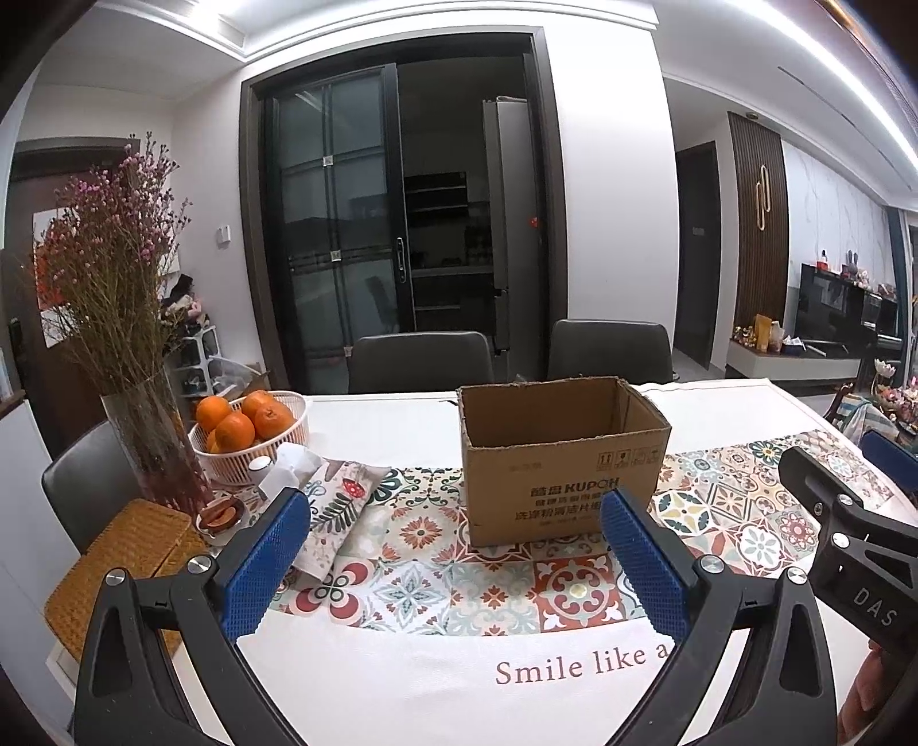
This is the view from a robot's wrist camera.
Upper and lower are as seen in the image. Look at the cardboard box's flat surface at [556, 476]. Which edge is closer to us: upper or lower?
upper
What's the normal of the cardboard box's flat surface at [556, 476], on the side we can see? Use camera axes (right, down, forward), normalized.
[0.03, 0.38, -0.93]
